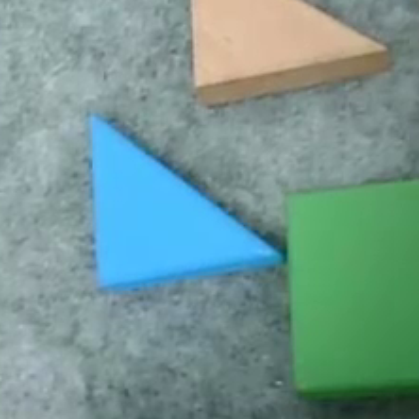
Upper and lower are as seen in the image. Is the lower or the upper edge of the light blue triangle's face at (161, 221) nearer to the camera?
Lower.
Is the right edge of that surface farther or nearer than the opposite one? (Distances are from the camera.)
Nearer.
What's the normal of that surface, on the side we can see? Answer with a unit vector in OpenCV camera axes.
x=-0.15, y=-0.36, z=-0.92
